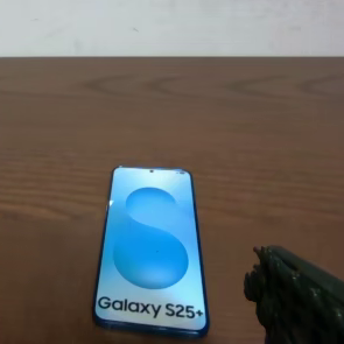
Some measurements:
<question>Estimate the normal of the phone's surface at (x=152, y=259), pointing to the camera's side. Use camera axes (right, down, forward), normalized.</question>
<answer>x=0.09, y=-0.76, z=-0.64</answer>
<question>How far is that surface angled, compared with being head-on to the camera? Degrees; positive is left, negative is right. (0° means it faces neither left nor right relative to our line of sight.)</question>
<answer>-5</answer>
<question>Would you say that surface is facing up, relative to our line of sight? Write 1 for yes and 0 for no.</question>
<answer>1</answer>
